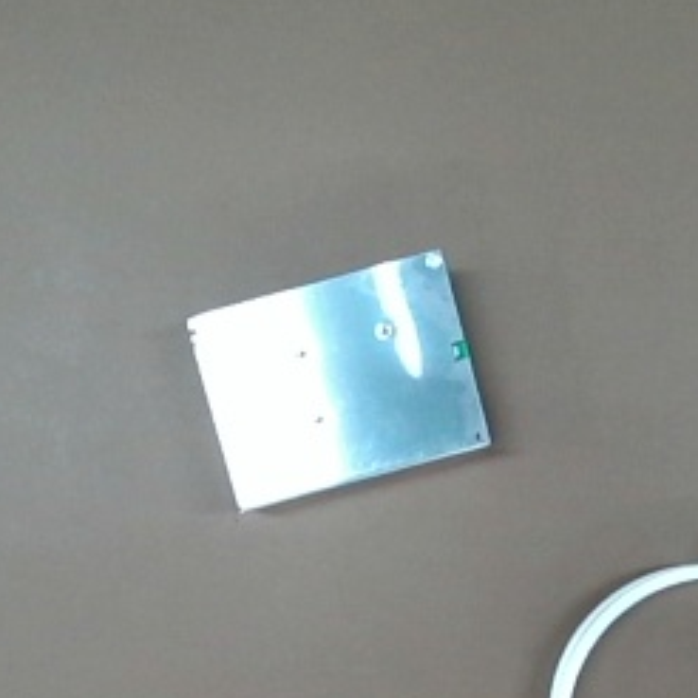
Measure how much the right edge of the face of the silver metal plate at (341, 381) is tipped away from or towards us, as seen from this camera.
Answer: 3° towards us
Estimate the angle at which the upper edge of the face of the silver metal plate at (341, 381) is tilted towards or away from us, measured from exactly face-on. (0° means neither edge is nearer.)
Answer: 5° away from us
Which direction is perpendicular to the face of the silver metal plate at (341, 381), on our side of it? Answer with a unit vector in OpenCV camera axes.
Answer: x=-0.05, y=-0.11, z=-0.99
